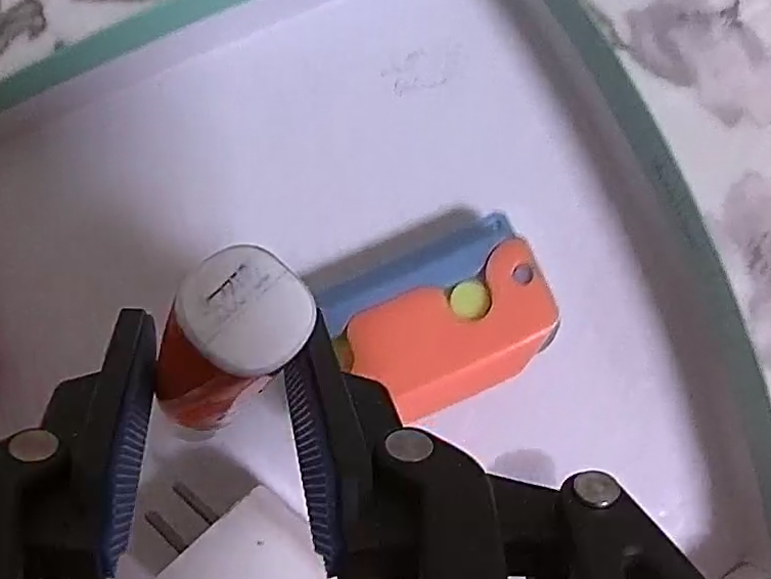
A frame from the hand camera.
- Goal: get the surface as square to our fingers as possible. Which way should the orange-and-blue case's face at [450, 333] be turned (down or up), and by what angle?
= Turn it 39° down.
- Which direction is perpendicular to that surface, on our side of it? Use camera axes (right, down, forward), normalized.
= x=-0.06, y=-0.20, z=-0.98
